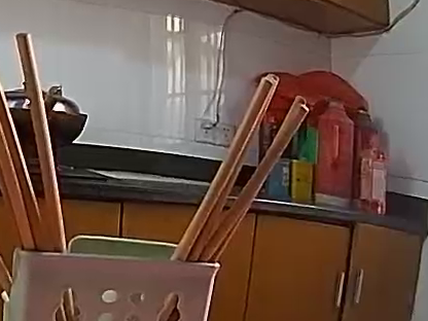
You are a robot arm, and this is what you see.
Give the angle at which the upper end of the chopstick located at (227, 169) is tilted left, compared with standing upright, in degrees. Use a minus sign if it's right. -22
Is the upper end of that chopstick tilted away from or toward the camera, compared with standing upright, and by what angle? 10 deg toward the camera.
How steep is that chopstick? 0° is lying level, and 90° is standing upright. 67 deg.
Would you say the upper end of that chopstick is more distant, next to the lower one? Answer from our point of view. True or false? False.
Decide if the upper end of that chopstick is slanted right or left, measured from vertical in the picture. Right.
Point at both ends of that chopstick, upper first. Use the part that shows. (272, 74) and (178, 262)
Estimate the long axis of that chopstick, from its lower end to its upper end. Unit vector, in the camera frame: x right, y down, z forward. (0.47, -0.87, -0.14)
